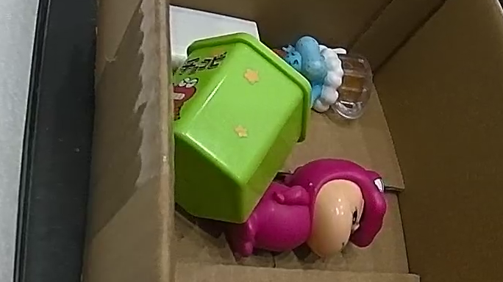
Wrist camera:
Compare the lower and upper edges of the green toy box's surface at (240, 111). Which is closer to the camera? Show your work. Normal (right, down, forward): [0.43, -0.34, -0.84]
Result: Lower
